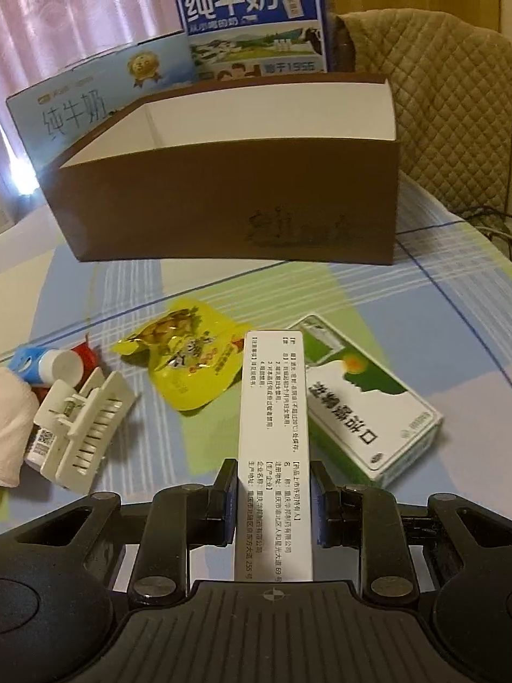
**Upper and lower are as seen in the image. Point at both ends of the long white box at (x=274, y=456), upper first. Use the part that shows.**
(x=273, y=330) and (x=274, y=581)

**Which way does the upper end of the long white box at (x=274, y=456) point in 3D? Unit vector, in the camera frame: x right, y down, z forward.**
[0.02, -0.79, 0.61]

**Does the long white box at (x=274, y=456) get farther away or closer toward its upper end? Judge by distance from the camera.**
farther away

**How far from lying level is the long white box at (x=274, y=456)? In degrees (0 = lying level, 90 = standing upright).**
4°

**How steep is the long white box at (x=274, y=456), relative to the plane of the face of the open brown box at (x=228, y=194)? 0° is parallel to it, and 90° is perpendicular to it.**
78°

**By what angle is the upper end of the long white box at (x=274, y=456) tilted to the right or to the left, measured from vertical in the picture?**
0°

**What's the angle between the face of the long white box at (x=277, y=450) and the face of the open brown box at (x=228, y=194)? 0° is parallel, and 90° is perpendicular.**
89°

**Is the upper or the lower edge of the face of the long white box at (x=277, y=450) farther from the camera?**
upper

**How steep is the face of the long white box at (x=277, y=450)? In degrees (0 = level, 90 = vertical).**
7°

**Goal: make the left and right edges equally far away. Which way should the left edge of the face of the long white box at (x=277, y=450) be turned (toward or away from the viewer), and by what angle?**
turn it toward the viewer by 2°

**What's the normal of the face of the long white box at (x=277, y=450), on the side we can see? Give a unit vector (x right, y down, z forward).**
[-0.07, -0.61, -0.79]

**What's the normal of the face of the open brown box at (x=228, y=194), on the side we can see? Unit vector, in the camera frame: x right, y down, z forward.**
[-0.24, 0.77, -0.59]

